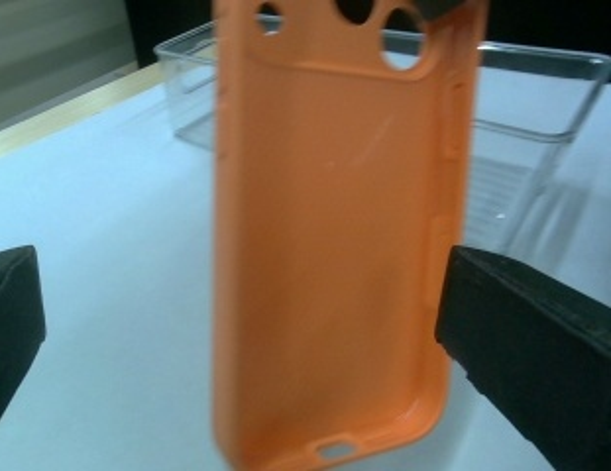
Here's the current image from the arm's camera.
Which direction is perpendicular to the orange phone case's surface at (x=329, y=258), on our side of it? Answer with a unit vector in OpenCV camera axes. [0.50, 0.12, -0.85]
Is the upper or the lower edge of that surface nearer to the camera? Upper.
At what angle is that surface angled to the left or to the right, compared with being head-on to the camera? Right by 34 degrees.
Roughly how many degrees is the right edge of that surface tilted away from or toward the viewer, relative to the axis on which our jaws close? Away by 16 degrees.
